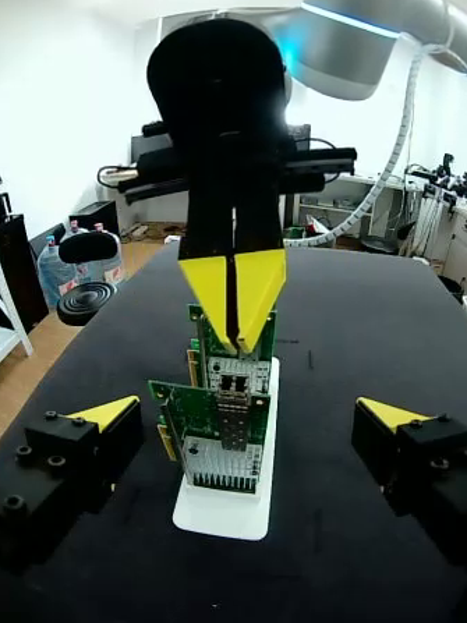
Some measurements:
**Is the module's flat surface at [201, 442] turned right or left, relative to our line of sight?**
left

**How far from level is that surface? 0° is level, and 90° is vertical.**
84 degrees

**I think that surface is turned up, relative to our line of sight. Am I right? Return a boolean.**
false

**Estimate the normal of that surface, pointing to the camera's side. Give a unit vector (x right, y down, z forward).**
[-0.16, 0.46, -0.87]

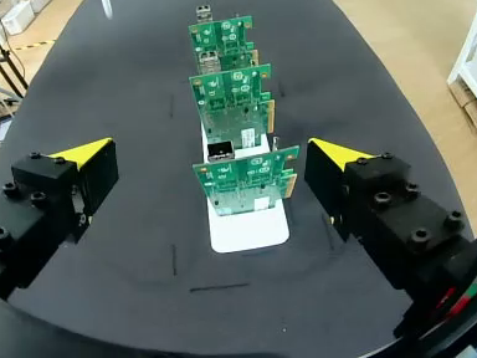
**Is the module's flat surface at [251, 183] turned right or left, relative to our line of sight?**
right

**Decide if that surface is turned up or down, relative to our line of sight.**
down

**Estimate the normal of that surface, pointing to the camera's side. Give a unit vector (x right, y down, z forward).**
[0.13, 0.91, -0.40]

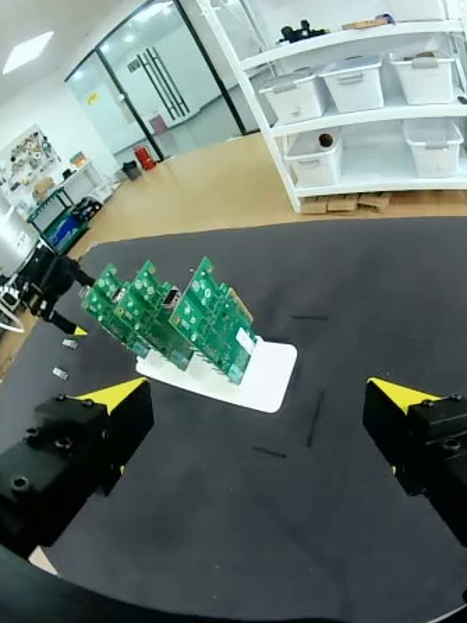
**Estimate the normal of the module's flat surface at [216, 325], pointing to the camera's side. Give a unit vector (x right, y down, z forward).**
[0.82, 0.08, -0.56]

